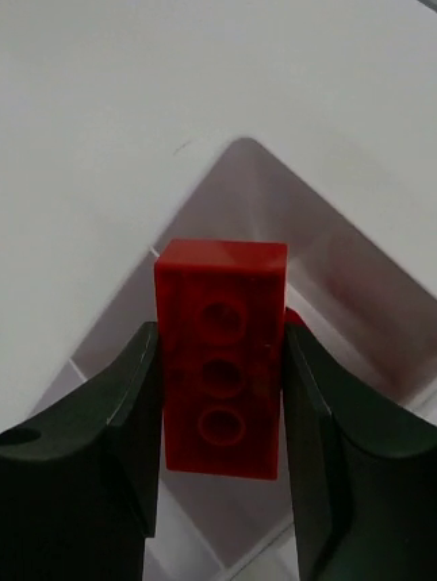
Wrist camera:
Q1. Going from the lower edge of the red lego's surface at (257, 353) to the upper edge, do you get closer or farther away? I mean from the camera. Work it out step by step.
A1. Normal (right, down, forward): [-0.14, 0.38, -0.91]
Result: closer

